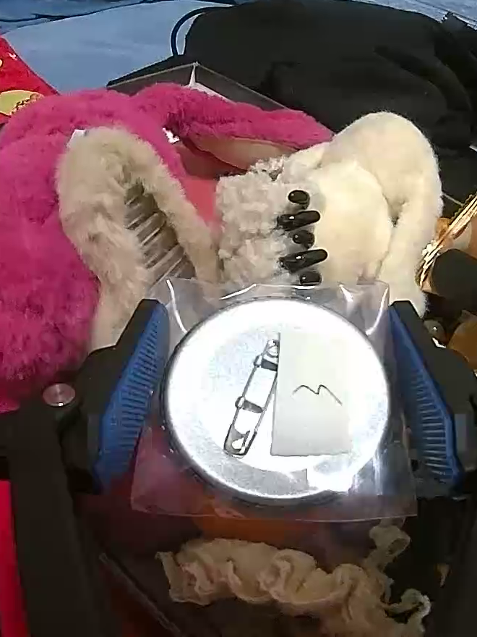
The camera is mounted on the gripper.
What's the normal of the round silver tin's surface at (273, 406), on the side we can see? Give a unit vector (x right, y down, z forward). x=-0.02, y=-0.50, z=-0.87
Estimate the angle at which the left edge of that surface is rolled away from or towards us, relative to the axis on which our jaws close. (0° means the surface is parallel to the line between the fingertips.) Towards by 2°
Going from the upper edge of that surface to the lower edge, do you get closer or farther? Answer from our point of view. Closer
